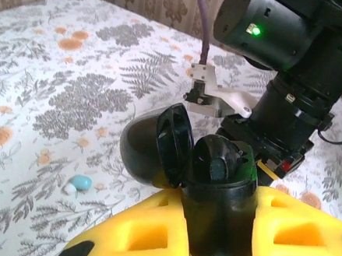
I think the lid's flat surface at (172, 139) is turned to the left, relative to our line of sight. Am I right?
No.
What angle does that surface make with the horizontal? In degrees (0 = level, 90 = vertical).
54 degrees.
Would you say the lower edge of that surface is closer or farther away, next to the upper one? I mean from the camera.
Closer.
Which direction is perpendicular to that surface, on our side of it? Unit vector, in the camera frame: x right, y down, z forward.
[0.88, -0.26, -0.39]
